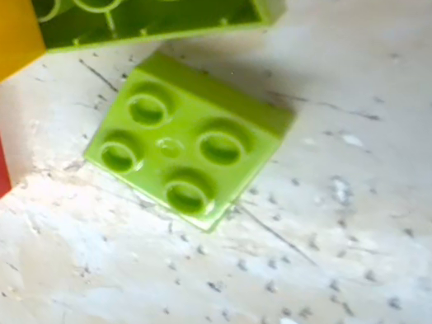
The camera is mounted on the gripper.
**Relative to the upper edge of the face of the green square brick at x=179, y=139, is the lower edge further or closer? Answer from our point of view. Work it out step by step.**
Normal (right, down, forward): x=-0.19, y=0.29, z=-0.94
Result: Further.

